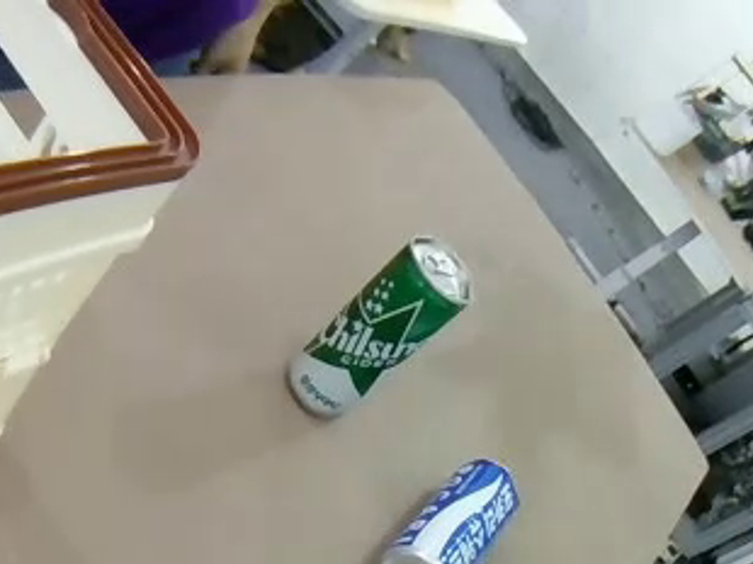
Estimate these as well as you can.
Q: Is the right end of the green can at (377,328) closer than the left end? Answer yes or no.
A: yes
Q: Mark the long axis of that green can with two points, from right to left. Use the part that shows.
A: (455,254) and (301,404)
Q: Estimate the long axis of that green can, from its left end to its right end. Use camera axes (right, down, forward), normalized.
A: x=0.61, y=-0.62, z=-0.50
